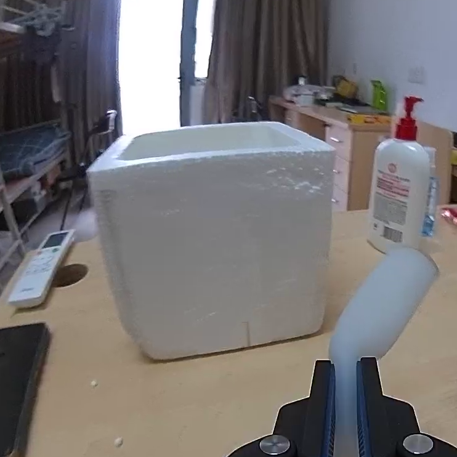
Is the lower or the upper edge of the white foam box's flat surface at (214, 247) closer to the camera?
Upper

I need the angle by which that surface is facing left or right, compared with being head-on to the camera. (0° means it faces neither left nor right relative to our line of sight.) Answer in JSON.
{"direction": "right", "degrees": 7}

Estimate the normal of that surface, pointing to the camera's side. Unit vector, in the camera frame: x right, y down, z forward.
(0.14, 0.37, -0.92)

